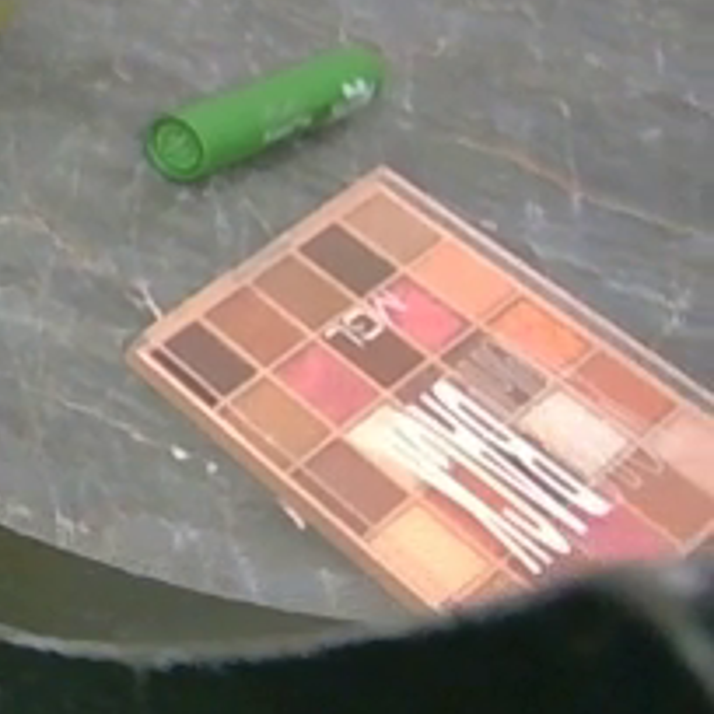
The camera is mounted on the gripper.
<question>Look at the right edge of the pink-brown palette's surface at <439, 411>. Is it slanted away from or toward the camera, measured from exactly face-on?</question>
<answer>away from the camera</answer>
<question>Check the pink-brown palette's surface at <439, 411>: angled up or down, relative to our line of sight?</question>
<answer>up</answer>
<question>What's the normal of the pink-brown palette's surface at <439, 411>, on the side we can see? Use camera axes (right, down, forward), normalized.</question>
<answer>[0.47, -0.54, -0.70]</answer>
